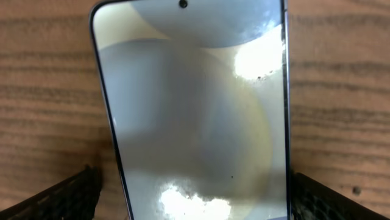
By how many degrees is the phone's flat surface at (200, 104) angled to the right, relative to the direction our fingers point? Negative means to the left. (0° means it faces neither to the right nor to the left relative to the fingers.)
-2

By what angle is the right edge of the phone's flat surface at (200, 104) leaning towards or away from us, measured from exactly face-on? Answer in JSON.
{"direction": "none", "degrees": 0}

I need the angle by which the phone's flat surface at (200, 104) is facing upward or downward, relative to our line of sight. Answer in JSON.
{"direction": "down", "degrees": 10}

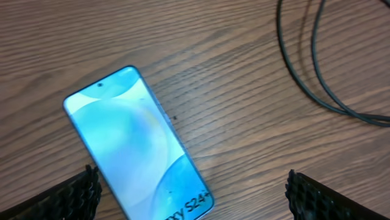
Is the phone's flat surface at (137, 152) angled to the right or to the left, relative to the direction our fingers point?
Right

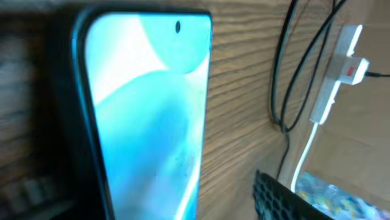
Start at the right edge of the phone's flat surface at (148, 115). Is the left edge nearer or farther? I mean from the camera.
Nearer

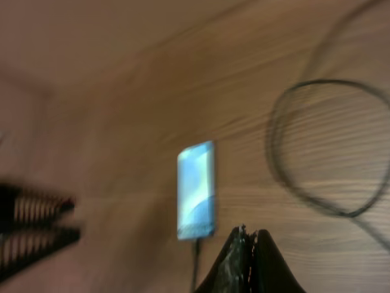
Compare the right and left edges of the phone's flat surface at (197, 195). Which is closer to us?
Right

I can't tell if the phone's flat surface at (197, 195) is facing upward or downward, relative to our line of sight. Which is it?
Up

